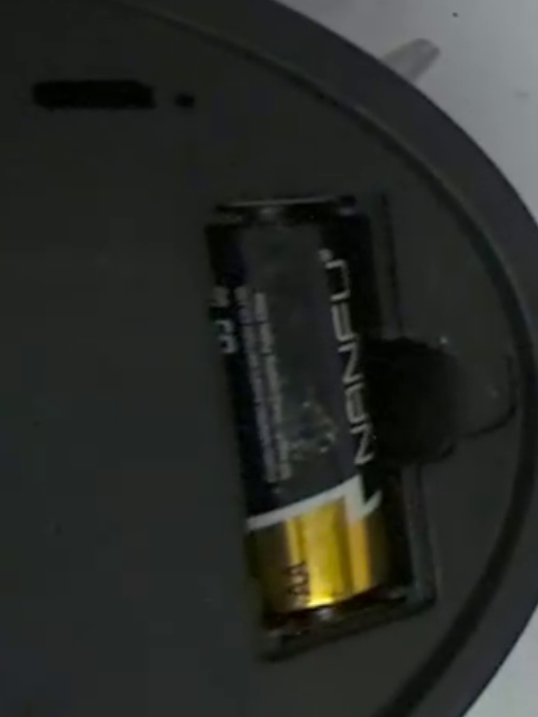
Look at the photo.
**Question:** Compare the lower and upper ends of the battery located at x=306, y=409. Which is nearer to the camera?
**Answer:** the upper end

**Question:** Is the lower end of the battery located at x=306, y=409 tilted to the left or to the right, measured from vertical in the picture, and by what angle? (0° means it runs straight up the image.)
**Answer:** to the right by 9°

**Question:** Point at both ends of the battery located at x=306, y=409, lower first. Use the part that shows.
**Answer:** x=338, y=617 and x=274, y=200

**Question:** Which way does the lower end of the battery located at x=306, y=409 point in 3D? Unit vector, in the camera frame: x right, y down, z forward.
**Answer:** (0.13, 0.96, 0.23)

